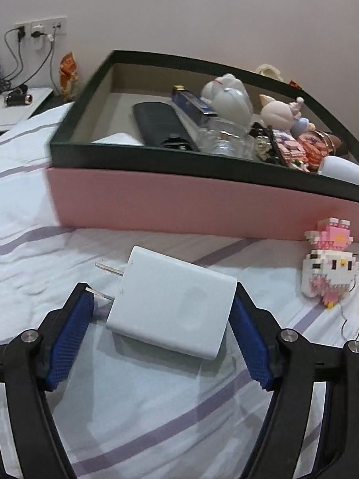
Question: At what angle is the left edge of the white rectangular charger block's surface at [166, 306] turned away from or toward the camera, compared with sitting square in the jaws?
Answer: 1 degree toward the camera

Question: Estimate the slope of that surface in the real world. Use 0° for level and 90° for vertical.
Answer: 24 degrees

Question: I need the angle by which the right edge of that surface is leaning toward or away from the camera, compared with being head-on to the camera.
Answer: 4 degrees away from the camera

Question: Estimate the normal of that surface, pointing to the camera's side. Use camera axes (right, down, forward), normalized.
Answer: [0.12, -0.21, -0.97]

